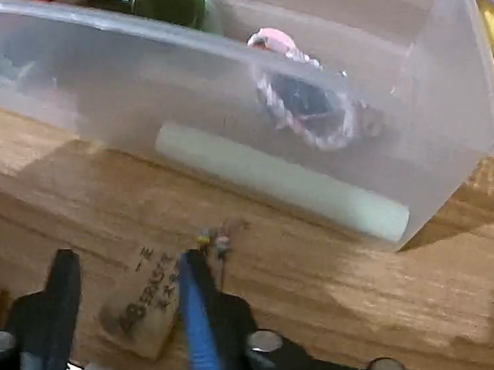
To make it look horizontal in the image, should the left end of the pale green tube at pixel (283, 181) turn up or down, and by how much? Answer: turn it 21° down
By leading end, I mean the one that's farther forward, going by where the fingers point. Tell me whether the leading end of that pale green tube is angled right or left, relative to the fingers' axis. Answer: left
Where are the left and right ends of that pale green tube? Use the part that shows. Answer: (158, 134) and (406, 229)
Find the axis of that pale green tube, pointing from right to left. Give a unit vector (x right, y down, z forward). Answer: (-0.93, -0.36, 0.08)
